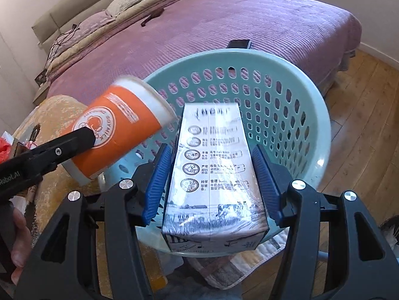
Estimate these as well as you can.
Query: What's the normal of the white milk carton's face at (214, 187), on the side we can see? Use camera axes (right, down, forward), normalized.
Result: [-0.02, -0.70, -0.71]
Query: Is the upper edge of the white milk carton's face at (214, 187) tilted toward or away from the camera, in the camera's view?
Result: away
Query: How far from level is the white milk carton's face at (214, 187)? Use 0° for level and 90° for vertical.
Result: 21 degrees
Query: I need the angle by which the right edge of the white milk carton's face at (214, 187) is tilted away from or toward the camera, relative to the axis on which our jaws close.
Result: 1 degree away
